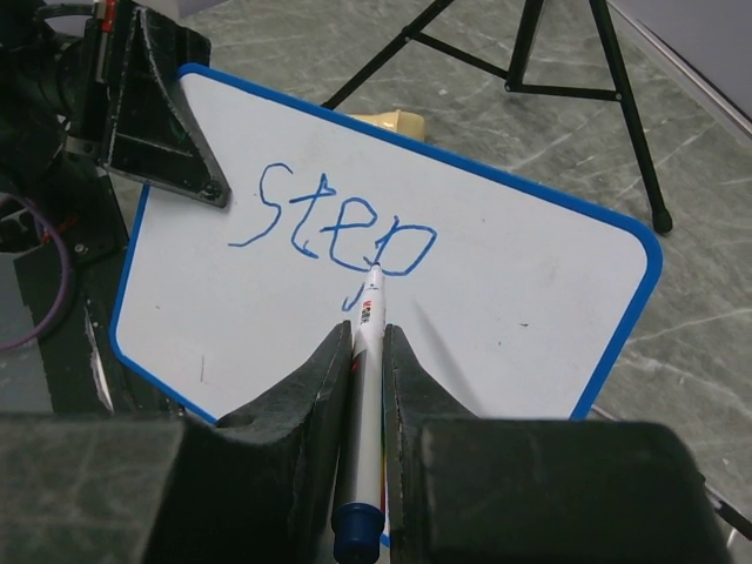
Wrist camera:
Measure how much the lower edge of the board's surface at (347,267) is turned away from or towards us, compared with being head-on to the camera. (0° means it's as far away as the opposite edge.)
2° away
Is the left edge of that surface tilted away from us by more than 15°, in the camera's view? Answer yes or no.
Yes
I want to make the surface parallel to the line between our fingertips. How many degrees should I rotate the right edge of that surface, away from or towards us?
Turn it 20° away from us
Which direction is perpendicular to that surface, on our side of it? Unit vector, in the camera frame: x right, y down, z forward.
[-0.38, 0.06, -0.92]
